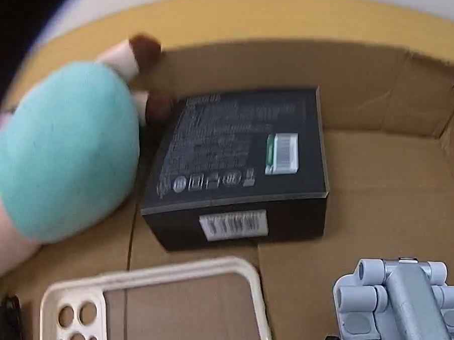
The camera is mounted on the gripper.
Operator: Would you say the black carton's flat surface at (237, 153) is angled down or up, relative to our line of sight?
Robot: Up
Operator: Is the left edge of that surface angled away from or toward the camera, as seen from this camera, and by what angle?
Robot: Away from the camera by 11 deg
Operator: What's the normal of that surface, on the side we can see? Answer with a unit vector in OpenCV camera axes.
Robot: [-0.17, -0.67, -0.72]
